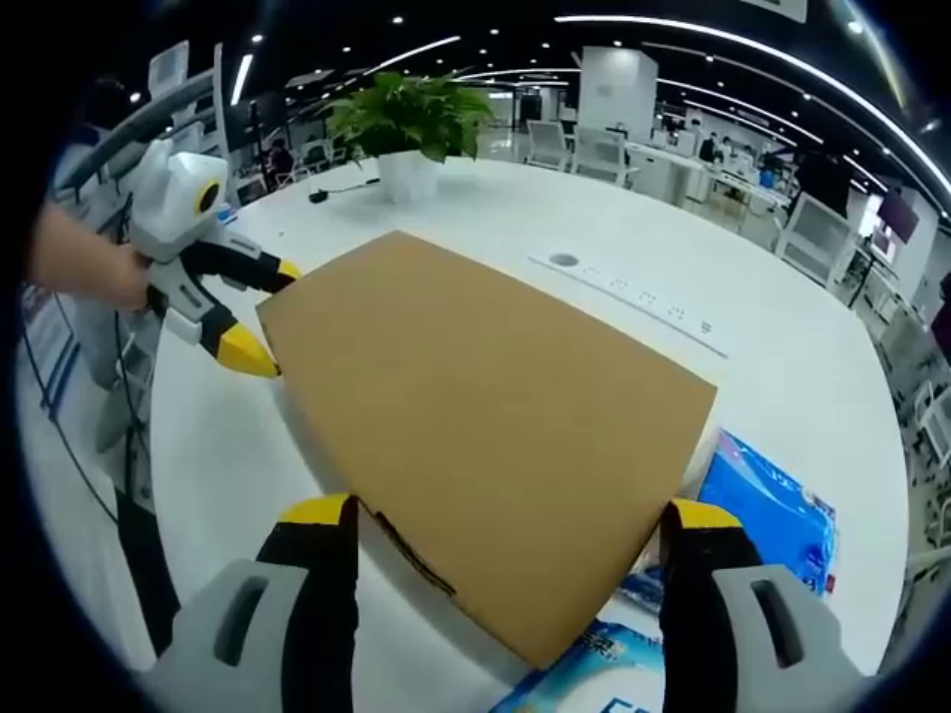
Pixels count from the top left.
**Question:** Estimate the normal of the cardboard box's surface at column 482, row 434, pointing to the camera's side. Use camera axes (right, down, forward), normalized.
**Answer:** x=-0.07, y=-0.70, z=-0.71

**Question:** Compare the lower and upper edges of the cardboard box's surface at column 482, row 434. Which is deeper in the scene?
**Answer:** the upper edge

